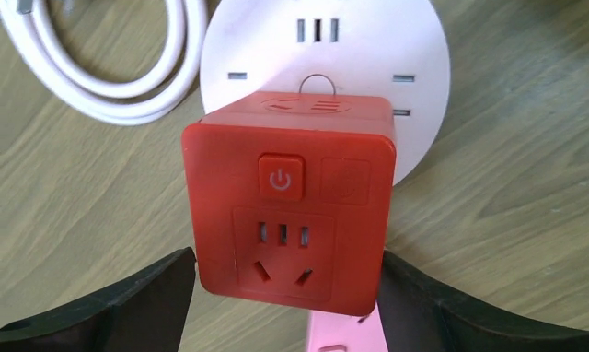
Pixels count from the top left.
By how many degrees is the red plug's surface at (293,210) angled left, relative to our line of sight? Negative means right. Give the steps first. Normal (right, down, forward): [-0.22, 0.36, -0.91]
Result: 14
